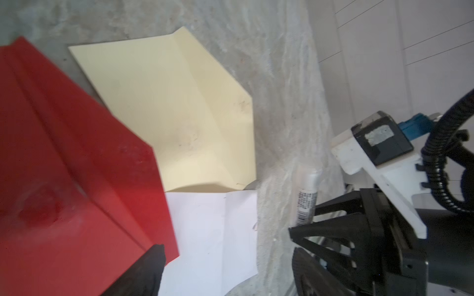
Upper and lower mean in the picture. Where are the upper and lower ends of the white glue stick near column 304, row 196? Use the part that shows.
column 308, row 164 and column 299, row 229
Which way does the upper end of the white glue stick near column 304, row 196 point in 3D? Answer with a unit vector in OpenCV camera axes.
(-0.02, -0.96, -0.29)
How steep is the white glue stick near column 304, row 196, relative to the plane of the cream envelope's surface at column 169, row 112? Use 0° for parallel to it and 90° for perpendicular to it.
19 degrees
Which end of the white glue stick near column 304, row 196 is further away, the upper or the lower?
Lower
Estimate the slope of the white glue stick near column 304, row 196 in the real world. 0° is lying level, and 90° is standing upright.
19 degrees
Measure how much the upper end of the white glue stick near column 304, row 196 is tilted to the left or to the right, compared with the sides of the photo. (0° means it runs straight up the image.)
Right by 8 degrees
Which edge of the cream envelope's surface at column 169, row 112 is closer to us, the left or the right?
Left
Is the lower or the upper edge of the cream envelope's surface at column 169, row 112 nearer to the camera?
Lower
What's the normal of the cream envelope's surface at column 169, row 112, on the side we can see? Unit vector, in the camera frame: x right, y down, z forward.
(0.65, -0.13, -0.75)
